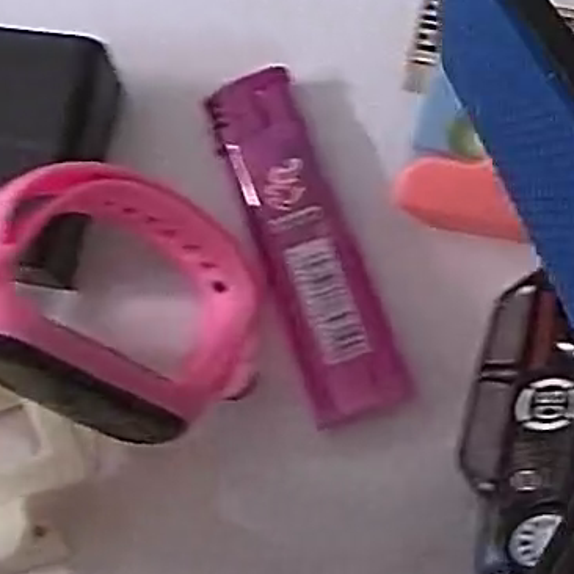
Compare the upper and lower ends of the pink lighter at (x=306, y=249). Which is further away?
the upper end
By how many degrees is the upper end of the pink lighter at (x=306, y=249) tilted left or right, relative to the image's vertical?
22° left
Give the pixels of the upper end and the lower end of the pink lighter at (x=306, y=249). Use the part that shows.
(x=236, y=78) and (x=375, y=417)
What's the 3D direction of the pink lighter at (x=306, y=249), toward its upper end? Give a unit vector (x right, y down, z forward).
[-0.36, -0.92, 0.18]
